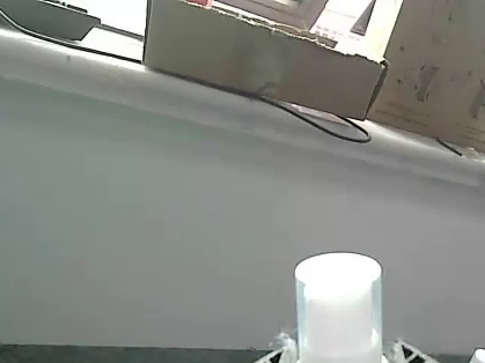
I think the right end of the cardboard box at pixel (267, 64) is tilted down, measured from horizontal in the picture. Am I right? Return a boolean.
True

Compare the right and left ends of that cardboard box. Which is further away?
Right.

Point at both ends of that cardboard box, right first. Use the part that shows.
(379, 96) and (145, 29)

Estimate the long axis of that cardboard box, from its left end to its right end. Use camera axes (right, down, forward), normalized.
x=0.96, y=0.17, z=0.22

